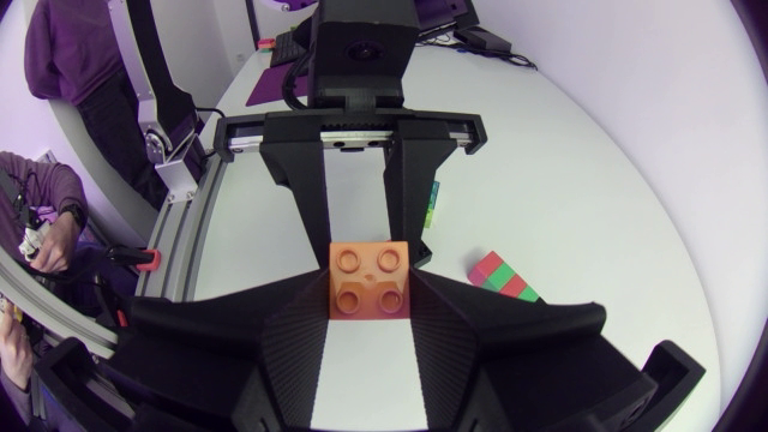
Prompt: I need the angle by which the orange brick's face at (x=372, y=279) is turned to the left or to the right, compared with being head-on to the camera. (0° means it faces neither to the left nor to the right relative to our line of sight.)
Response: 1° to the right.

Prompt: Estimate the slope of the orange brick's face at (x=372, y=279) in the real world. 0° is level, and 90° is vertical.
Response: 23°.

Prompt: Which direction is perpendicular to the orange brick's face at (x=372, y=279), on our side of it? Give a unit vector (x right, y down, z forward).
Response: [0.05, -0.25, -0.97]

